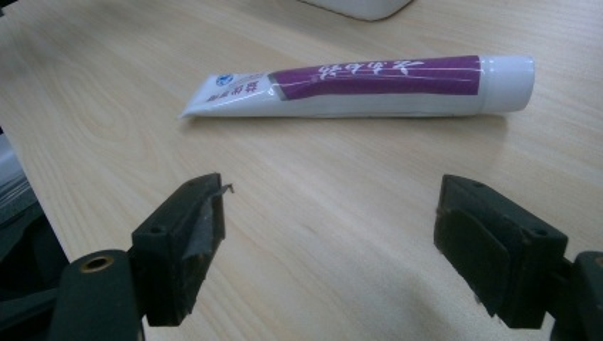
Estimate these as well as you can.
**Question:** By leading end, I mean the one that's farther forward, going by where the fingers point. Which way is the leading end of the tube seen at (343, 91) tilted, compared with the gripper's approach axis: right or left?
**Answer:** left

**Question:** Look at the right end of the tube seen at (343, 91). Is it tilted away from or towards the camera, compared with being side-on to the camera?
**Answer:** towards the camera

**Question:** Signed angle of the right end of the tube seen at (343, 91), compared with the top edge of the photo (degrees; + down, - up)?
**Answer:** -3

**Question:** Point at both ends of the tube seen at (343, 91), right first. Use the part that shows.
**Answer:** (533, 83) and (178, 99)

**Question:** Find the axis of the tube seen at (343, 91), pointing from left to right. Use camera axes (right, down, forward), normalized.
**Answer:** (0.95, 0.04, -0.32)

